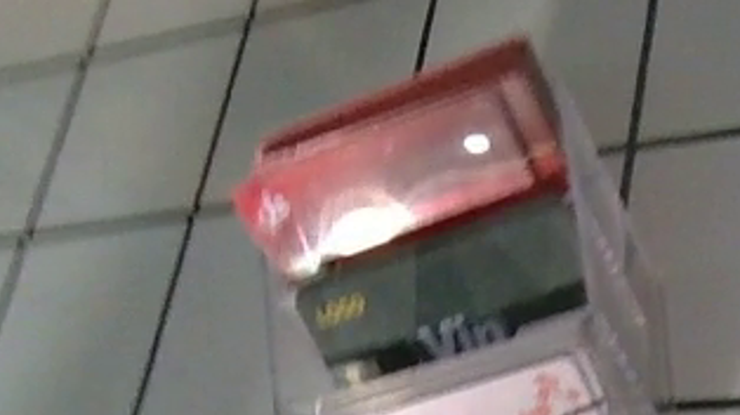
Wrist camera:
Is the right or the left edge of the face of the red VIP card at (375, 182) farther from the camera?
left
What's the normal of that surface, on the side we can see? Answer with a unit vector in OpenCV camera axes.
[-0.38, 0.23, -0.89]
